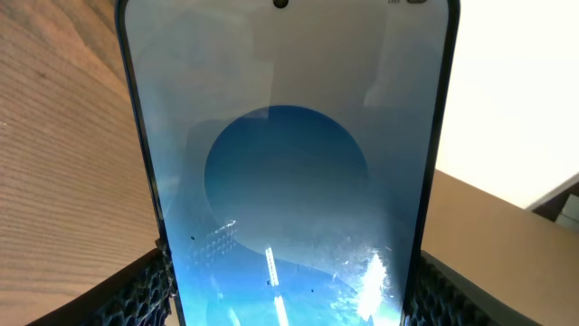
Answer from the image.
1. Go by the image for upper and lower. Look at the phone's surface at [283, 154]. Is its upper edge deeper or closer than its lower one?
closer
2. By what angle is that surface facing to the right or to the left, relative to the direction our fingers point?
4 degrees to the left
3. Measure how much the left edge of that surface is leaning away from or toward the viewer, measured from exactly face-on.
6 degrees away from the viewer
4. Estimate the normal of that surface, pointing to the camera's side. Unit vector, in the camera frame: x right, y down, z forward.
x=-0.08, y=0.35, z=-0.94
